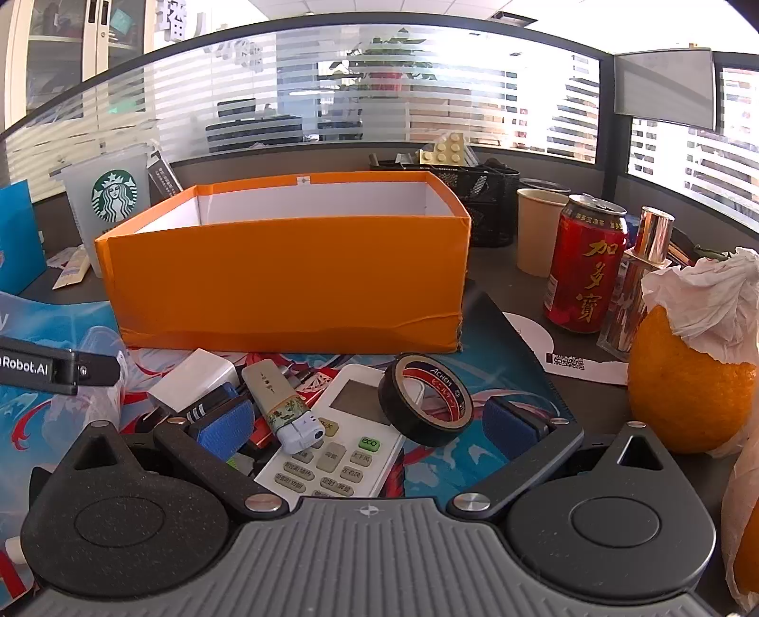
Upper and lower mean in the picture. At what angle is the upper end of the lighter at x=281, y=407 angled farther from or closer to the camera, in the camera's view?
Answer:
51° farther
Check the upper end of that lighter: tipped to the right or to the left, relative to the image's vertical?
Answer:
left
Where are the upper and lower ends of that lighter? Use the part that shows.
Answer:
x=253, y=362 and x=311, y=451
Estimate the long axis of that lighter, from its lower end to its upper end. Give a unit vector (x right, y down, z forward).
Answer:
(-0.56, -0.33, 0.76)
